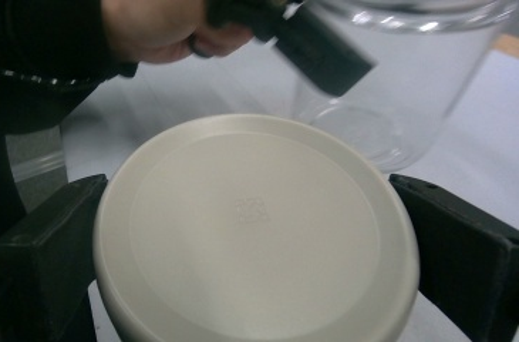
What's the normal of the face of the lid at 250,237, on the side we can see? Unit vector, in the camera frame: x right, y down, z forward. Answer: x=0.13, y=-0.63, z=-0.77
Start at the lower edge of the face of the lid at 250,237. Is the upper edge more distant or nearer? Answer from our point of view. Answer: More distant.
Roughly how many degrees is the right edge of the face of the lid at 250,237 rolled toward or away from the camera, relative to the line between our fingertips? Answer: Away by 1 deg.
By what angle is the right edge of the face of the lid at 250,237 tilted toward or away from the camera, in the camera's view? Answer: Away by 7 deg.
